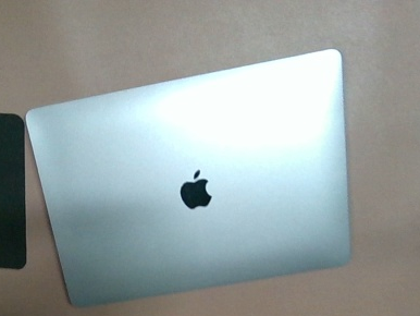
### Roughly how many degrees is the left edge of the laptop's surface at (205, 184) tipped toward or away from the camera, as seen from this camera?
8 degrees toward the camera

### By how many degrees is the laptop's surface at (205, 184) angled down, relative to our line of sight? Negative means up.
6

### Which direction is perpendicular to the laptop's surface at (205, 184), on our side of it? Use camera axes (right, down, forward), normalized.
(0.14, 0.04, -0.99)

